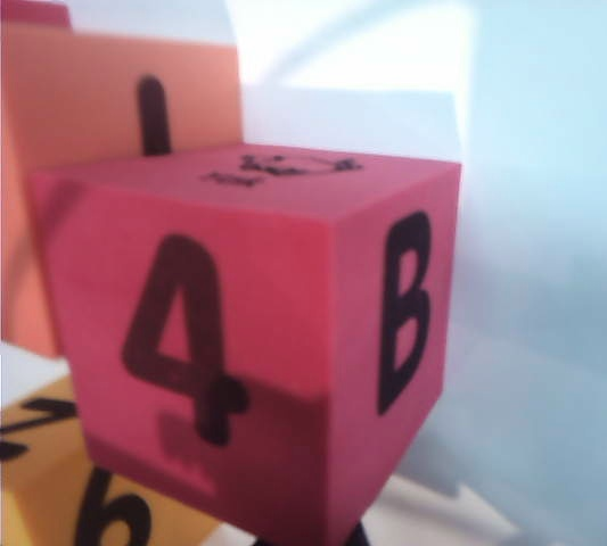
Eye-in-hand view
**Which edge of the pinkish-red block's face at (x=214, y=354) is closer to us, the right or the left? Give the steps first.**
Normal (right, down, forward): x=-0.51, y=0.29, z=-0.81
Result: Right

